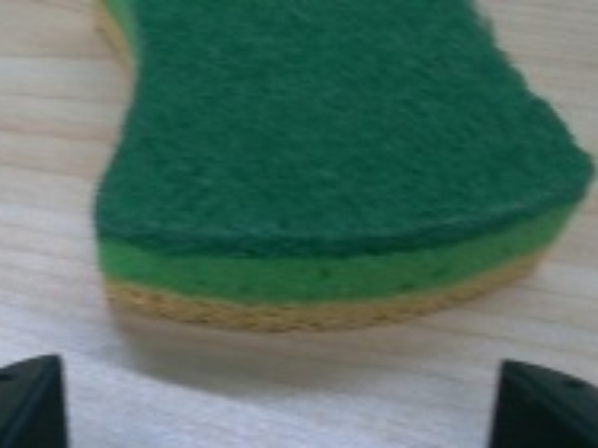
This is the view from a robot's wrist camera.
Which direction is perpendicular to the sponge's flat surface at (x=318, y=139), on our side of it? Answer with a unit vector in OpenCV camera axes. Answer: x=0.10, y=-0.62, z=-0.78
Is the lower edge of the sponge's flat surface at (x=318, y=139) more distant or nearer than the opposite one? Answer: Nearer.
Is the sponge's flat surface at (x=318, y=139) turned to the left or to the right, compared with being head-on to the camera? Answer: Right.
